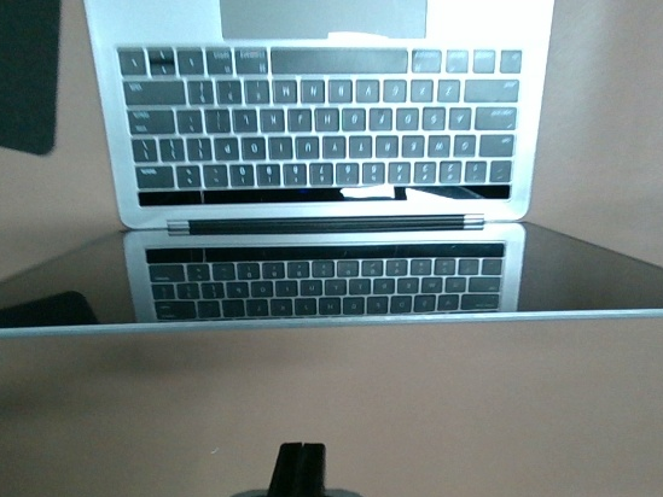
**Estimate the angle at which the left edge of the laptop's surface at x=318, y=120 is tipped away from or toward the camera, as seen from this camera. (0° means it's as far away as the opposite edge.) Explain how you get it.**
Normal (right, down, forward): [0.06, 0.23, -0.97]
Result: toward by 2 deg

